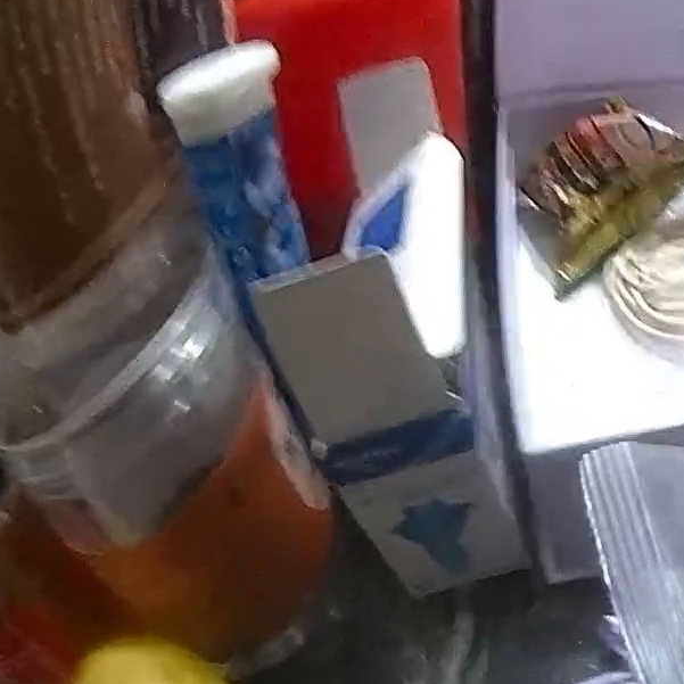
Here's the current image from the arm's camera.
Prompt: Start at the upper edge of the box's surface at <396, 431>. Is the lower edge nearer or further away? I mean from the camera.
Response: further away

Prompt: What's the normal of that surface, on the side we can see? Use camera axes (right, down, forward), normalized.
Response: (-0.06, 0.64, -0.77)

